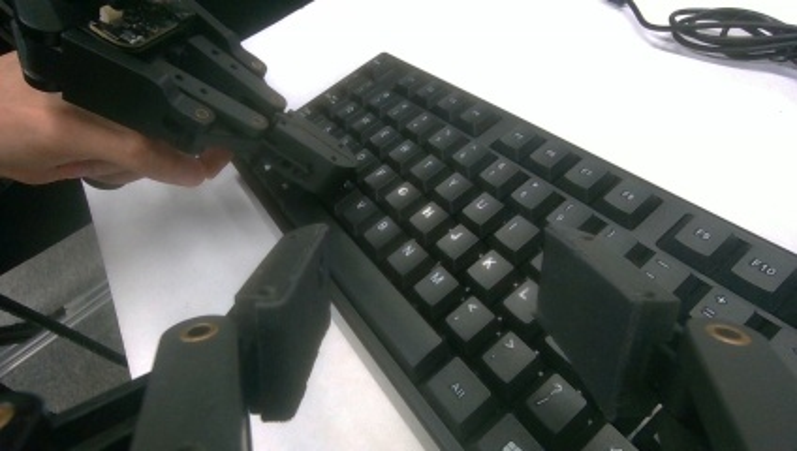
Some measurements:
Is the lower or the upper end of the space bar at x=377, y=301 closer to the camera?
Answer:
The lower end
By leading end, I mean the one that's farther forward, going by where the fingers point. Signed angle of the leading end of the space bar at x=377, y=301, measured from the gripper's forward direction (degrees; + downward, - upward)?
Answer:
-22
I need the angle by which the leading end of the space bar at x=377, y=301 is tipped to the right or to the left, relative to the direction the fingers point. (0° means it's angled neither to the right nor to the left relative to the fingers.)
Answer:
To the left by 35°
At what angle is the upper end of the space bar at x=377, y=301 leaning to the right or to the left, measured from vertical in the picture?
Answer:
To the left by 38°
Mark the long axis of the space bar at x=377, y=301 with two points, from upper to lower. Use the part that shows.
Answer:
x=327, y=236 and x=430, y=370
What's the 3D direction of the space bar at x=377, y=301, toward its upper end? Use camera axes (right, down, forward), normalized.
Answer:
x=-0.54, y=-0.55, z=0.64
